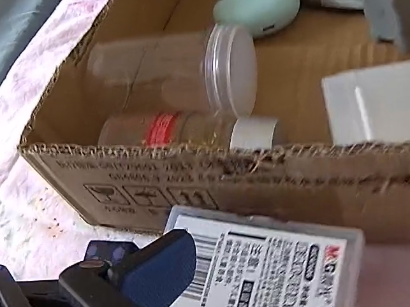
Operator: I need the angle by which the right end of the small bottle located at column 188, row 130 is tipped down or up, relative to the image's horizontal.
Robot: 2 deg down
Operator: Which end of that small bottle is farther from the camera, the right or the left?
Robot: the left end
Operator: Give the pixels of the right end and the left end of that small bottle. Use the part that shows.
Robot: column 279, row 133 and column 98, row 127
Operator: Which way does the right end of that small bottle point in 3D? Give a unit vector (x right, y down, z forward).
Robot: (0.94, 0.04, -0.33)
